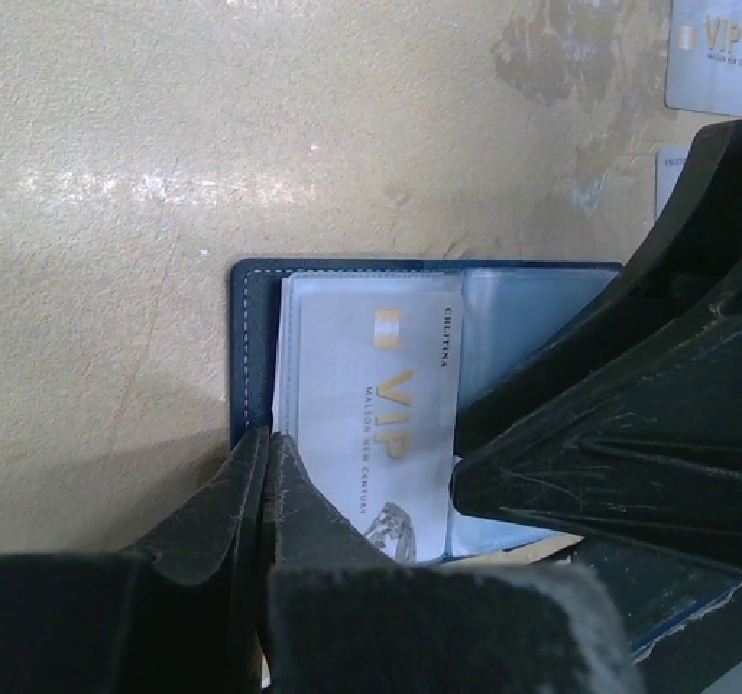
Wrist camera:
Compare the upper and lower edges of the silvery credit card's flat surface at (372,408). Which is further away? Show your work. Normal (right, down, forward): (0.54, 0.12, -0.83)
Result: Lower.
